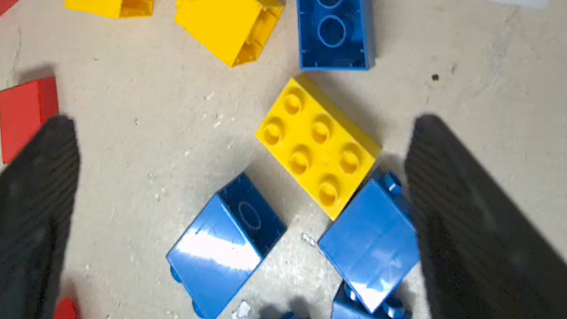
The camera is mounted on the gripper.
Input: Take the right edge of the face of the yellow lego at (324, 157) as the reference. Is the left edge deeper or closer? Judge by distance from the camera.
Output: deeper
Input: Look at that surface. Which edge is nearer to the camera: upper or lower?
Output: upper
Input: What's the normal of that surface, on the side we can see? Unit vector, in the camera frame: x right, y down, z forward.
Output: [-0.33, 0.20, -0.92]
